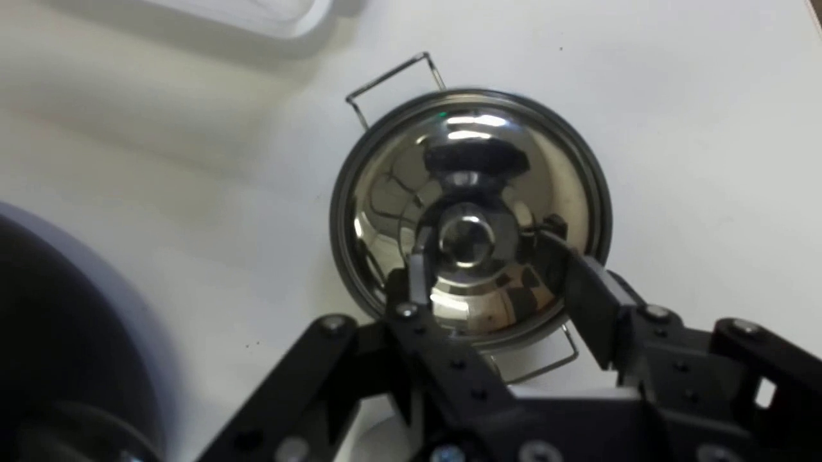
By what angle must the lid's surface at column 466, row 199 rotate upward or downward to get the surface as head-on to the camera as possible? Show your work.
Normal (right, down, forward): x=-0.06, y=0.18, z=-0.98
Result: turn it 7 deg upward

